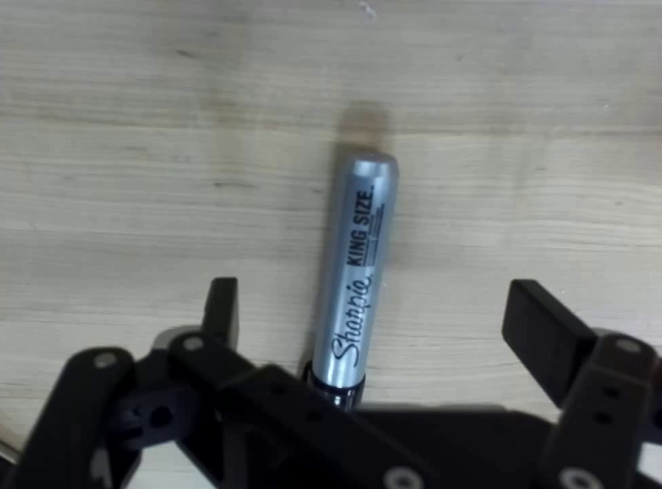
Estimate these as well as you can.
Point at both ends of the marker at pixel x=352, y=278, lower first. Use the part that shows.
x=328, y=406 and x=376, y=152
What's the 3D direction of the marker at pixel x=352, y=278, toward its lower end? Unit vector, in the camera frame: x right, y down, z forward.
x=-0.15, y=0.91, z=0.38
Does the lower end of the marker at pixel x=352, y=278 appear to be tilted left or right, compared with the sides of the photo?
left
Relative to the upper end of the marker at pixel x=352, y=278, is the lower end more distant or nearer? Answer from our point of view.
more distant
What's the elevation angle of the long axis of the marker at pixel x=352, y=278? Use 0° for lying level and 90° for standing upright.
1 degree
